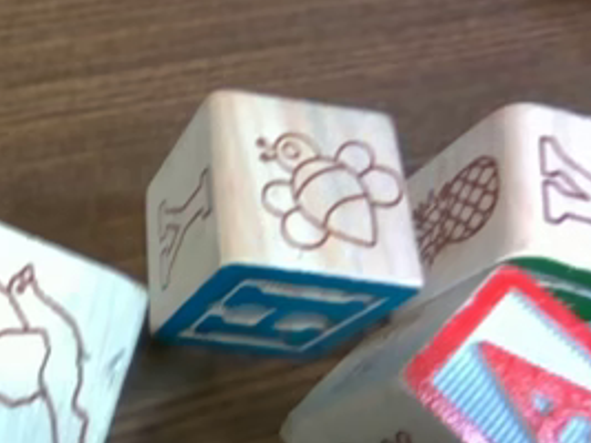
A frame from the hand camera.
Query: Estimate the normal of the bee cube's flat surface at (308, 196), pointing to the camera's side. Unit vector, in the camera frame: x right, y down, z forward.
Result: (0.48, -0.48, -0.73)
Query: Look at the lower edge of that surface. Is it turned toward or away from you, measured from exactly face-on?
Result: toward
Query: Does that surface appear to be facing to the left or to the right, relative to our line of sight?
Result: right
